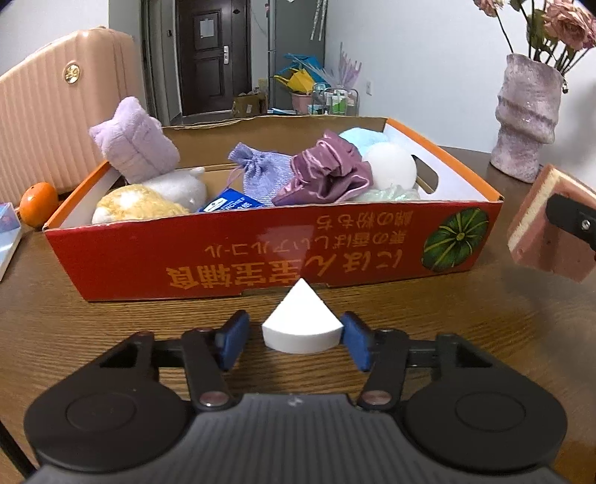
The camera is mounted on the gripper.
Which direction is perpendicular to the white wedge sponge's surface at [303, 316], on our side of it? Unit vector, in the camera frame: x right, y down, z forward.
[-0.04, -0.83, -0.55]
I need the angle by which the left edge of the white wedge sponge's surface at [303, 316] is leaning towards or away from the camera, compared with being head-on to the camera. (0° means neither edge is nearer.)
Away by 2°
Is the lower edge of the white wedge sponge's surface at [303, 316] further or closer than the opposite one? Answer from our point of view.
Closer
